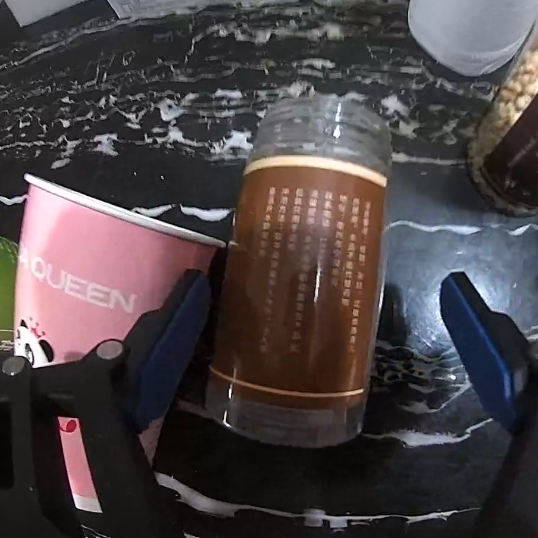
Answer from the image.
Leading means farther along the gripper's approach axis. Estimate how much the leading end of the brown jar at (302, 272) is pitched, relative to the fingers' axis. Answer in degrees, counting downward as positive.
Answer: -57
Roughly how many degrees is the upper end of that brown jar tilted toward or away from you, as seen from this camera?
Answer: 3° away from me
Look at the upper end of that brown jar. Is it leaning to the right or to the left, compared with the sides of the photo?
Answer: To the right
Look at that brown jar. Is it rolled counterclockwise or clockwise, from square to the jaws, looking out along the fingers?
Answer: Clockwise
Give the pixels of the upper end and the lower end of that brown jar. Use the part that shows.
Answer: (328, 97) and (278, 445)
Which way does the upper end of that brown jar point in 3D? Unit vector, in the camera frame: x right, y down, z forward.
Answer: (0.16, -0.99, 0.04)
